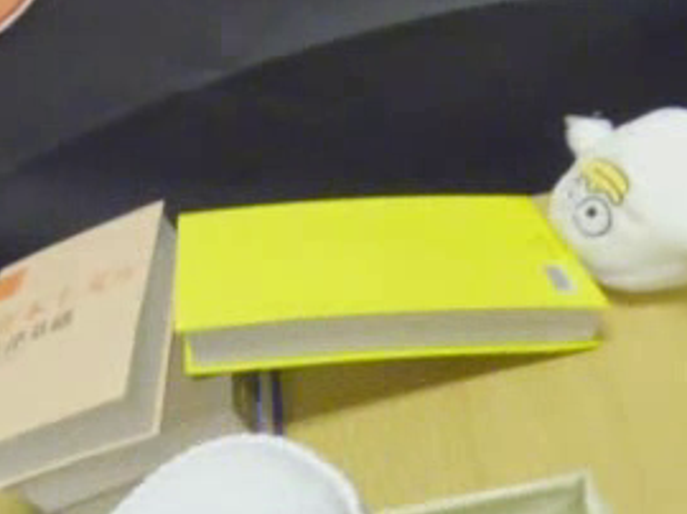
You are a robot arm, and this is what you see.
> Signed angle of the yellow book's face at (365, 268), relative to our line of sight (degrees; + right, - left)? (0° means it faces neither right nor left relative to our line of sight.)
6
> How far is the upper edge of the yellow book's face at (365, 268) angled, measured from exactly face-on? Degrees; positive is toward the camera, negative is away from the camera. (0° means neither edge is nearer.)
-58
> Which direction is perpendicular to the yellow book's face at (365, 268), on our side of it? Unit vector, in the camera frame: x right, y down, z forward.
(0.03, -0.85, -0.52)
